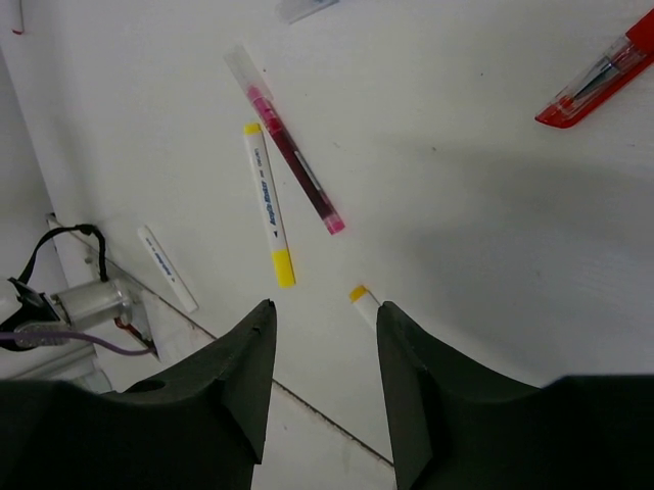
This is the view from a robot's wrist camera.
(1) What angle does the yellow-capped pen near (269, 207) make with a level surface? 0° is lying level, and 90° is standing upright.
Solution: 1 degree.
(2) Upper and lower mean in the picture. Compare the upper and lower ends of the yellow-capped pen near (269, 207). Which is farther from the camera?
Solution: Lower.
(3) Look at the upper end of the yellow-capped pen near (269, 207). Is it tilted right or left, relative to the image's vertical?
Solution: Left.
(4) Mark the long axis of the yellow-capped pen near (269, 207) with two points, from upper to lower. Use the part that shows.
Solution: (250, 124) and (288, 287)
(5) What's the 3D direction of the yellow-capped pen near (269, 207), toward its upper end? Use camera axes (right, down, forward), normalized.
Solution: [-0.19, -0.95, -0.27]
